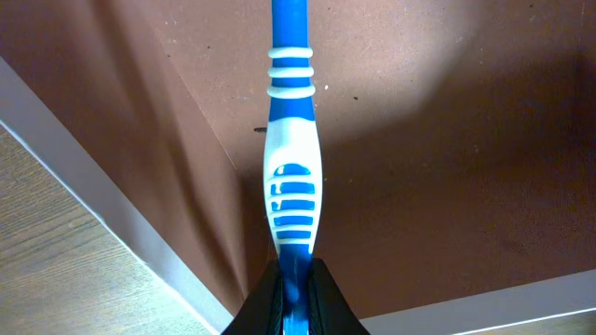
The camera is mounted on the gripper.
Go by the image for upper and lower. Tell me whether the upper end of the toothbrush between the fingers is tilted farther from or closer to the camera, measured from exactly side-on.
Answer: Closer
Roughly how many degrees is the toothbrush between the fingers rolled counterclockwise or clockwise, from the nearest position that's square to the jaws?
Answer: 2° CCW
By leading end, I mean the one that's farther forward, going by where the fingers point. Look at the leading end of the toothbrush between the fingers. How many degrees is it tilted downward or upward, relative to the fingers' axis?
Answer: 75° up
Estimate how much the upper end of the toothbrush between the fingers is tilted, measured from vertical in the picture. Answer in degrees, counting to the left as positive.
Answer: 1
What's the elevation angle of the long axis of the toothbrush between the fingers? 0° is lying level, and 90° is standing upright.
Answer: 22°
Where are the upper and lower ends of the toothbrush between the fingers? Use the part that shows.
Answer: <288, 0> and <297, 334>
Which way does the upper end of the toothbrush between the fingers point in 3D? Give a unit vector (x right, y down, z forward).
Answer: x=-0.02, y=-0.98, z=-0.19
